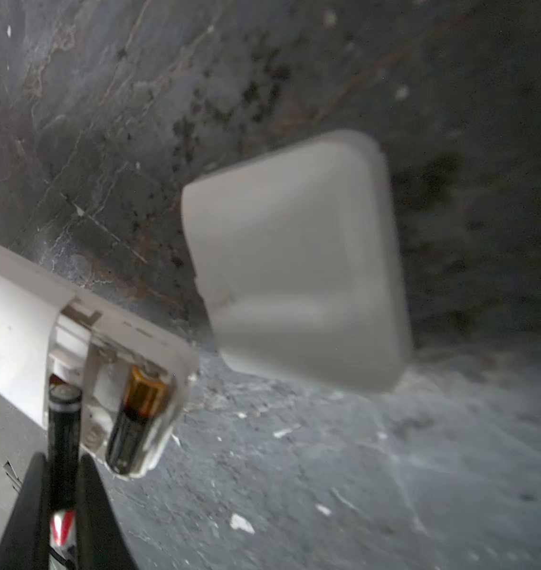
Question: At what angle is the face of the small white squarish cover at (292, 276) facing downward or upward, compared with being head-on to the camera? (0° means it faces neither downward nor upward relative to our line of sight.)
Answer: down by 23 degrees

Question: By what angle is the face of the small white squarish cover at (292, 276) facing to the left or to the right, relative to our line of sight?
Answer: left by 13 degrees

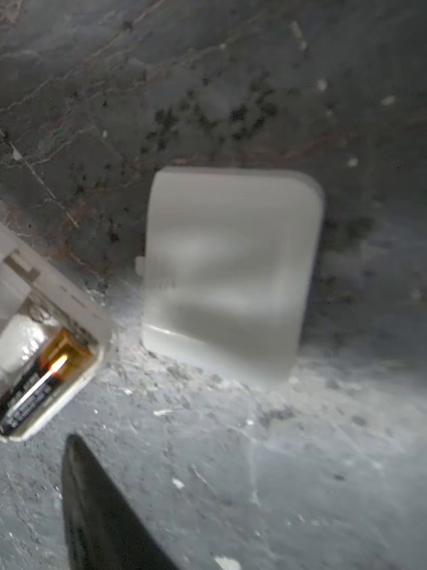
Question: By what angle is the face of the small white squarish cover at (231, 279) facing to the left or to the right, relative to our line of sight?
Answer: left by 4 degrees

